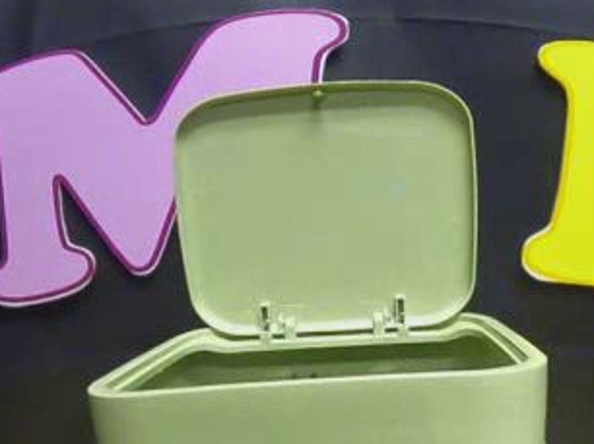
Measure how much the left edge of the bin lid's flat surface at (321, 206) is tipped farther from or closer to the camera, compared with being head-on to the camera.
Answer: farther by 4 degrees
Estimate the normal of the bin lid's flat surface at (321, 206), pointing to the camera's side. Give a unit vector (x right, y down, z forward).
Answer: [-0.11, 0.02, -0.99]
